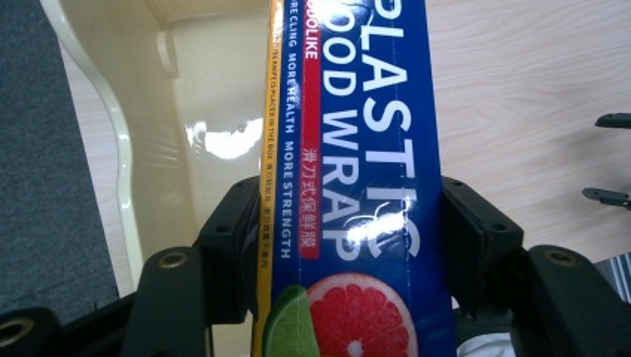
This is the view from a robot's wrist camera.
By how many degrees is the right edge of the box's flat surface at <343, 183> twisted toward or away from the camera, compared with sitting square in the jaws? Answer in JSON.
{"direction": "away", "degrees": 5}
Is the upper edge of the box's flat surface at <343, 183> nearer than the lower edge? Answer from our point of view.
No.
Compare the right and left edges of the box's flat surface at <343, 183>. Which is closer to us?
The left edge.
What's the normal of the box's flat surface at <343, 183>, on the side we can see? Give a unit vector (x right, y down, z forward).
[0.08, -0.27, -0.96]
